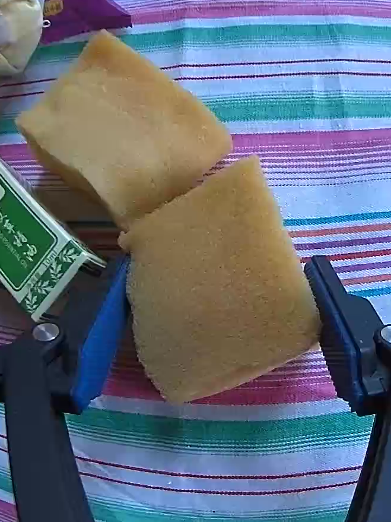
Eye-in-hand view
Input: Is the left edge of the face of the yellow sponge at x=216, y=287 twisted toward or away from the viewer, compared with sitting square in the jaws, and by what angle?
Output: 8° away from the viewer
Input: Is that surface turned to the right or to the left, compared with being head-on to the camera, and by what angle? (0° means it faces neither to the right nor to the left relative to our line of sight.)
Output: 8° to the left
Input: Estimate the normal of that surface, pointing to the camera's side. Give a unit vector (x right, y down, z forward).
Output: x=-0.20, y=-0.16, z=-0.97
